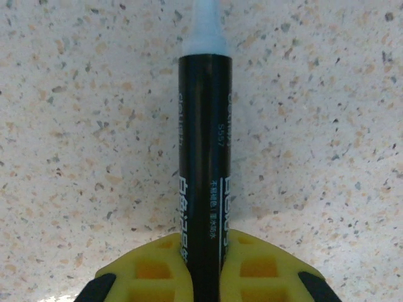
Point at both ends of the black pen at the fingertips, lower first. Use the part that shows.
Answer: (203,301) and (207,0)
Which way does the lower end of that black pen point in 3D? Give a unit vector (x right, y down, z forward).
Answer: (-0.01, 0.99, 0.11)
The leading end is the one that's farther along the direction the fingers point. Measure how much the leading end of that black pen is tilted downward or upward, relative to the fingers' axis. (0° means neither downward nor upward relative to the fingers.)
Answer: upward by 71°
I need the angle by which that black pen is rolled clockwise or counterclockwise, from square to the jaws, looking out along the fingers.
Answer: clockwise by 2°
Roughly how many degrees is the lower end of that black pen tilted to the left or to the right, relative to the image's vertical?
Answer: to the left by 1°
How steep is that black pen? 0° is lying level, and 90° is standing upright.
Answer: 3°
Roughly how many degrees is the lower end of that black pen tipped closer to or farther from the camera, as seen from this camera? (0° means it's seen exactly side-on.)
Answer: farther from the camera by 9°
